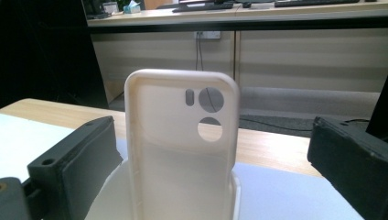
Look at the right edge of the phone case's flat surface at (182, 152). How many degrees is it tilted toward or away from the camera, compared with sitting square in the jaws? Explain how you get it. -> Normal (right, down, forward): x=-0.30, y=0.23, z=-0.92
Line between the fingertips: x=1.00, y=0.01, z=0.01
Result: 18 deg toward
